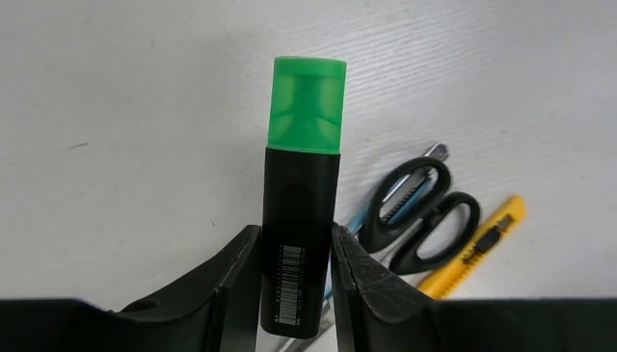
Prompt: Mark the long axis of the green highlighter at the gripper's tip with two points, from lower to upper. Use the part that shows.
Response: (291, 337) and (309, 57)

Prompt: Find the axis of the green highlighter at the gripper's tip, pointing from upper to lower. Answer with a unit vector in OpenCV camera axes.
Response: (-0.07, 0.99, 0.14)

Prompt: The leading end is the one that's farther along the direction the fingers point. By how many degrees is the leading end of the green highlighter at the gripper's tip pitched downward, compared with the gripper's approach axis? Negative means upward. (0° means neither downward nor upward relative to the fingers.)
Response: -50

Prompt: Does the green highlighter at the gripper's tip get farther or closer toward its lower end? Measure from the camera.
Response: Farther

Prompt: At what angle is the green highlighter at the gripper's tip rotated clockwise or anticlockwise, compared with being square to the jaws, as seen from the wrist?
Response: 6° clockwise

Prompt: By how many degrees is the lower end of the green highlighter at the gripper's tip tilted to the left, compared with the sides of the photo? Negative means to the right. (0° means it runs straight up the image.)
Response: 4

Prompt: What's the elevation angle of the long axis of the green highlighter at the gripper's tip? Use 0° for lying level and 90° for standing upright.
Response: 8°

